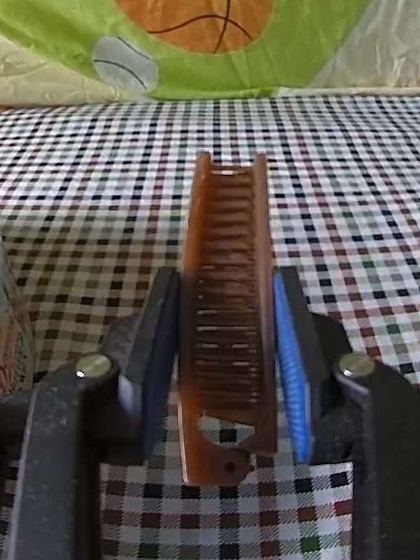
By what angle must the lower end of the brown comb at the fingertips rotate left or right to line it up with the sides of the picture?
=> turn it 1° right
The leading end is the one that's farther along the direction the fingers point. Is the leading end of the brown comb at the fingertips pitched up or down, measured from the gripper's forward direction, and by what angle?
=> 40° up
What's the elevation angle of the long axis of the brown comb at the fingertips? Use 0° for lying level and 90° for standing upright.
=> 25°
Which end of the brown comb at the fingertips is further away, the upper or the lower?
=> upper
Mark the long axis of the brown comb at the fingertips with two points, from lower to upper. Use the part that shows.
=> (223, 486) and (230, 153)
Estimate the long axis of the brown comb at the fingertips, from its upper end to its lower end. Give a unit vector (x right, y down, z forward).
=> x=-0.04, y=0.94, z=-0.35
